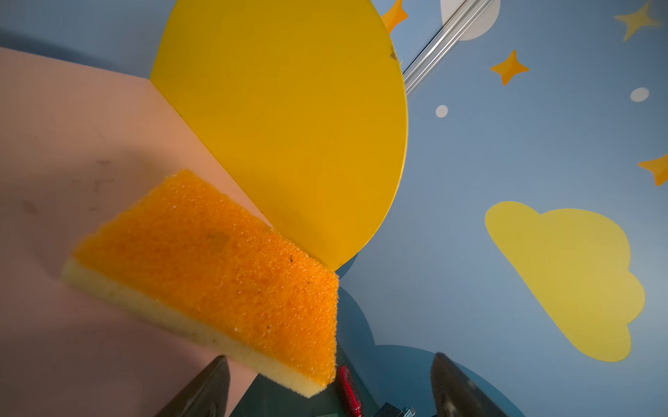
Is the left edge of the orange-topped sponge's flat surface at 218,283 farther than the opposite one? no
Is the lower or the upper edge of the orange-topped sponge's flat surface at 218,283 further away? the upper edge
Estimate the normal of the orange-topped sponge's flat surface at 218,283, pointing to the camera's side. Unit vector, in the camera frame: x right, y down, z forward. x=0.65, y=-0.61, z=-0.45
